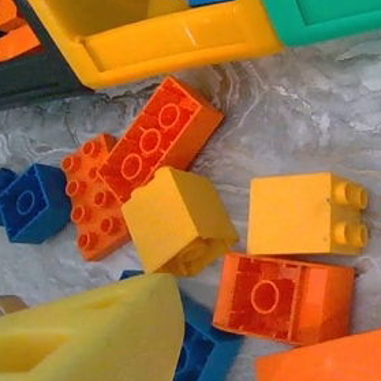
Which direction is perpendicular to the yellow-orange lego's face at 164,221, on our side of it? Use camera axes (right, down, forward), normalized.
x=-0.64, y=-0.15, z=-0.75
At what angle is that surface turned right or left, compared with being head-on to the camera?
42° left
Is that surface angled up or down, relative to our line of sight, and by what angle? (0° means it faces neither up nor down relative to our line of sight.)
8° up
